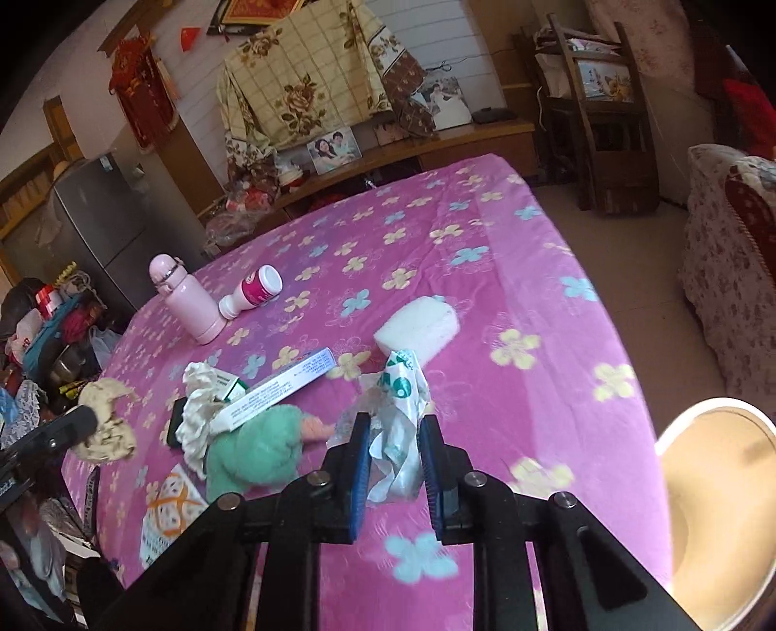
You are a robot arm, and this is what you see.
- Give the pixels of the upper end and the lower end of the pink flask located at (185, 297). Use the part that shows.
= (155, 257) and (216, 336)
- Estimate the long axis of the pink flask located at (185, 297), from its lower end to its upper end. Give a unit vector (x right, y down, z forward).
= (-0.39, -0.74, -0.54)
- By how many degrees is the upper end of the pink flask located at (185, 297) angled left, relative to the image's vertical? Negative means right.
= 38
